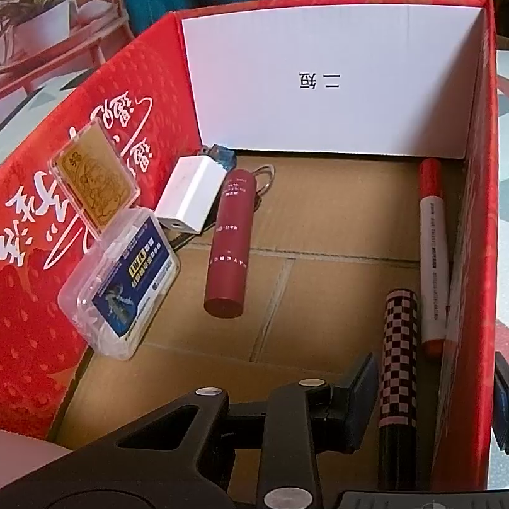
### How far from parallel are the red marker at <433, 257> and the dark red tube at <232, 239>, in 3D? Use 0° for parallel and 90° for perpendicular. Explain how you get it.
Ends: upper <429, 158>; lower <436, 356>
Axis, lower to upper (right, down, forward): (0.23, -0.73, 0.64)
Other ends: upper <249, 160>; lower <220, 318>
Other axis, lower to upper: (0.11, -0.77, 0.62)
Result: 7 deg

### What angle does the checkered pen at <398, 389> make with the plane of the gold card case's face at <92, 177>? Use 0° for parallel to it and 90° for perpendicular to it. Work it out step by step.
Ends: upper <401, 288>; lower <396, 490>
Axis, lower to upper (right, down, forward): (0.25, -0.69, 0.68)
Other normal: (0.88, 0.01, -0.48)
Result: 7 deg

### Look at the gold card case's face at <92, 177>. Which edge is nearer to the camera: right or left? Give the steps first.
Normal (right, down, forward): (0.88, 0.01, -0.48)
Result: left

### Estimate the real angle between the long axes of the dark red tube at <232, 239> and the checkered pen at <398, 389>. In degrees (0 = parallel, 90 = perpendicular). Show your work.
Ends: lower <220, 318>; upper <249, 160>
Axis, upper to lower (right, down, forward): (-0.11, 0.77, -0.62)
Other ends: upper <401, 288>; lower <396, 490>
Other axis, lower to upper: (0.25, -0.69, 0.68)
Result: 10 deg

